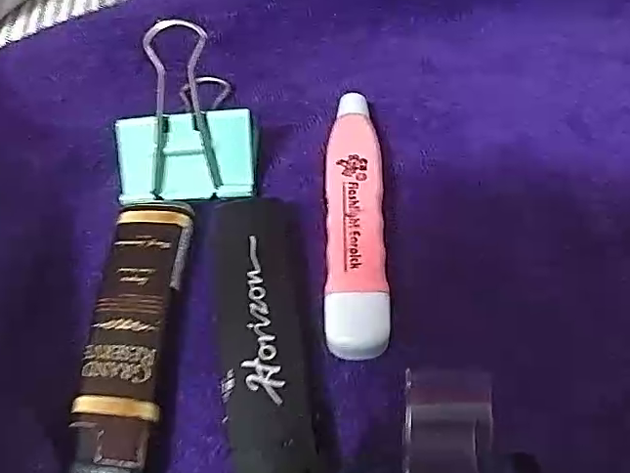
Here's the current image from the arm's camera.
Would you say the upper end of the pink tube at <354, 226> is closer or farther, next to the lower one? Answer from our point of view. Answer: farther
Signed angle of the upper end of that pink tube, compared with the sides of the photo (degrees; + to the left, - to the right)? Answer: 2
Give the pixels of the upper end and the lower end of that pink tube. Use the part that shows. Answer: <351, 93> and <359, 360>
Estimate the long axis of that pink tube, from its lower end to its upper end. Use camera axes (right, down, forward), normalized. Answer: [0.00, -0.83, 0.56]
